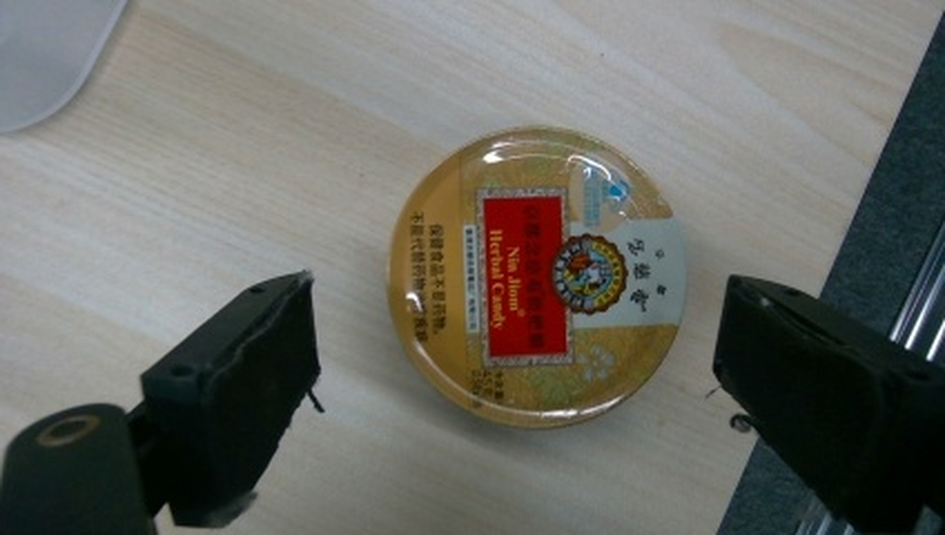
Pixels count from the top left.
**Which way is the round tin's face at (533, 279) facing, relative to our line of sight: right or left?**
Right

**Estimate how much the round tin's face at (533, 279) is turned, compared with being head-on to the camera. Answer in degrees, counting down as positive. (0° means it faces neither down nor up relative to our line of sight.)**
0

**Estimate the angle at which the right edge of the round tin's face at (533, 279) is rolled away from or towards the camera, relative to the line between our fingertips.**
Away from the camera by 4 degrees

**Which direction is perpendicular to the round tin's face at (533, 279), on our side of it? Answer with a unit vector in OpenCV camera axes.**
(0.07, -0.02, -1.00)

